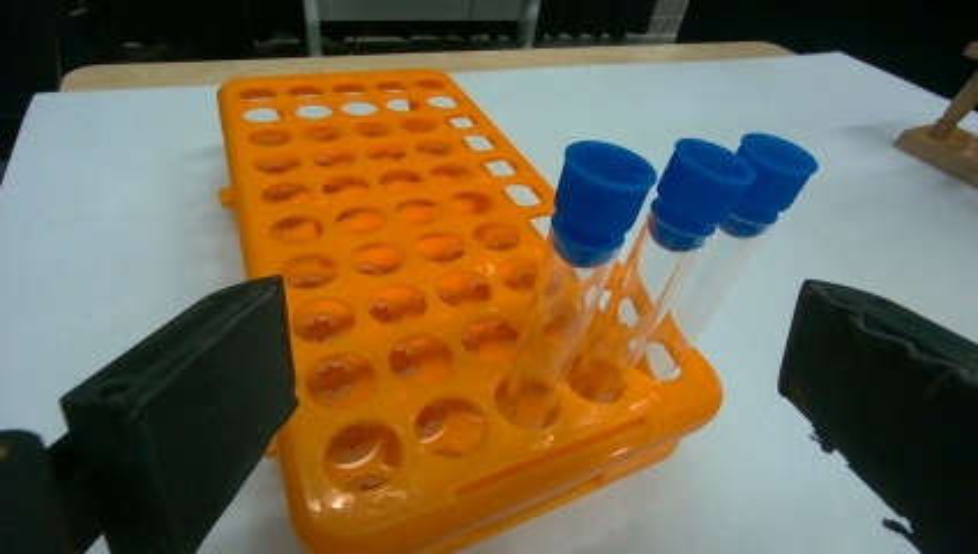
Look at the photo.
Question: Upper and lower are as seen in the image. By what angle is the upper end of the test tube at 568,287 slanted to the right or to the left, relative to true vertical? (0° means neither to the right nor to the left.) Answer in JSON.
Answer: {"direction": "right", "degrees": 1}

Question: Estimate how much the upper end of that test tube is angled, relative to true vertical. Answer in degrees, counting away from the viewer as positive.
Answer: -5

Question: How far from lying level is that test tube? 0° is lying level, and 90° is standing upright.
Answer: 85°

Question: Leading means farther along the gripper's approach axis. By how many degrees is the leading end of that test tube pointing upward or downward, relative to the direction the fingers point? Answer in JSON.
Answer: {"direction": "down", "degrees": 59}

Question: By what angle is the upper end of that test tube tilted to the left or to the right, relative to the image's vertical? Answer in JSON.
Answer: {"direction": "right", "degrees": 19}

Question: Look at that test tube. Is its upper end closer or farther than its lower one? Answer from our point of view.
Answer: closer

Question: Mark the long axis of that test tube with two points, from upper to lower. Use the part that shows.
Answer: 616,146 and 520,425

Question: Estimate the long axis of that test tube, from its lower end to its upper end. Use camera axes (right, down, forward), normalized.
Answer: x=0.11, y=-0.67, z=-0.74

